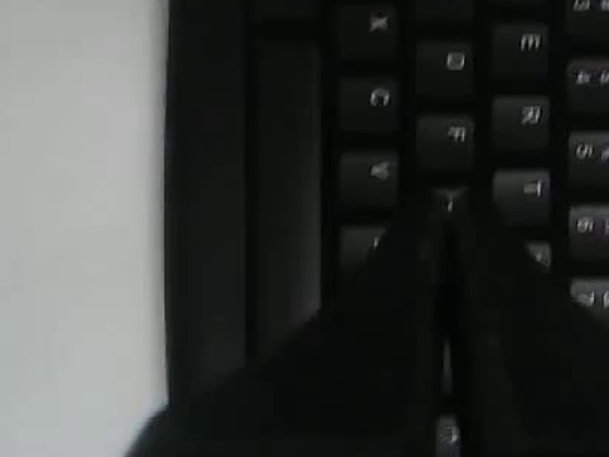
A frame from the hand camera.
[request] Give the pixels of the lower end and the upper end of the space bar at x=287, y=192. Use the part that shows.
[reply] x=285, y=353 and x=289, y=41
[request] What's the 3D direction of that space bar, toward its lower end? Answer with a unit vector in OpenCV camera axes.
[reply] x=0.01, y=0.98, z=0.20
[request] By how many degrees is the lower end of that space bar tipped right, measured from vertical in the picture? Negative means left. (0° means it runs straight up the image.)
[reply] -1
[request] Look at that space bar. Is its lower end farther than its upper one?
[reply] yes
